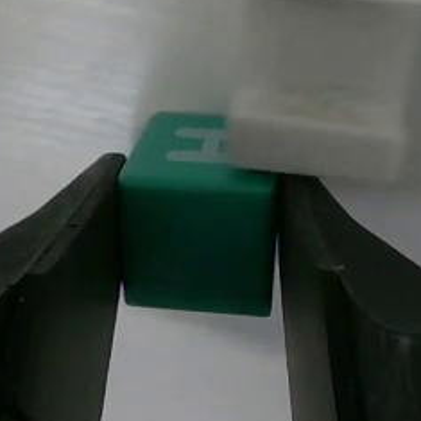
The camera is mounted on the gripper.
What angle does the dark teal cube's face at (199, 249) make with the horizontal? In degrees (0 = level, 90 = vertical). 3 degrees.
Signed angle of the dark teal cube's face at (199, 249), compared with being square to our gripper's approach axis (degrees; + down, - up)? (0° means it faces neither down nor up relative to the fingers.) -30
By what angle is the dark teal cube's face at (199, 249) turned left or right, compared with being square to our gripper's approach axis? Left by 5 degrees.
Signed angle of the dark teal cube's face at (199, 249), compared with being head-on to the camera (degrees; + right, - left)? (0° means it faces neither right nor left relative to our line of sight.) -8
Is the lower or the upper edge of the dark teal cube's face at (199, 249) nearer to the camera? Upper.
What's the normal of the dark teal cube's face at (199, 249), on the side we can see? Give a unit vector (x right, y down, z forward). x=-0.11, y=0.50, z=-0.86
